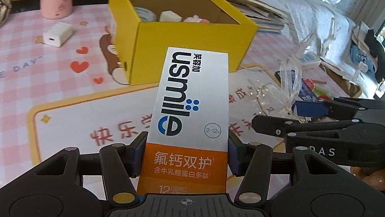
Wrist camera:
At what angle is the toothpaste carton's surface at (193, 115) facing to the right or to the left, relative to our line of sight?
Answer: 4 degrees right
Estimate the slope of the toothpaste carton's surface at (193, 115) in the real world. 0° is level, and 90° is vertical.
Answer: 18 degrees
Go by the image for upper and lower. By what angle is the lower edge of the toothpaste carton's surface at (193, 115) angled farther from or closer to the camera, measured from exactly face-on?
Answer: 29 degrees closer
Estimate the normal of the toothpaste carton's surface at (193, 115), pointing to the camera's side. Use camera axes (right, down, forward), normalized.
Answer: x=0.06, y=-0.51, z=-0.86
